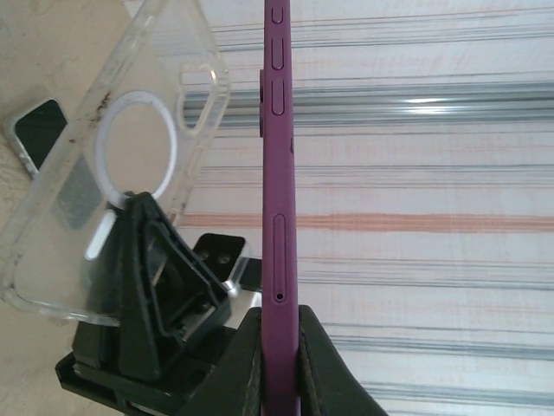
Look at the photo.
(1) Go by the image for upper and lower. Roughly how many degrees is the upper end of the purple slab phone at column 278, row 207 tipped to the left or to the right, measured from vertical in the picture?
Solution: 1° left
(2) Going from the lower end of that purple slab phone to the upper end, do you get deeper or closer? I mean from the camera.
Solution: deeper
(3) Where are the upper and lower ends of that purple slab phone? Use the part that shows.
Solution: column 274, row 0 and column 282, row 415
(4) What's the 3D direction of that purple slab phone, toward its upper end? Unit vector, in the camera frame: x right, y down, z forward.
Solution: (-0.02, -0.95, 0.31)
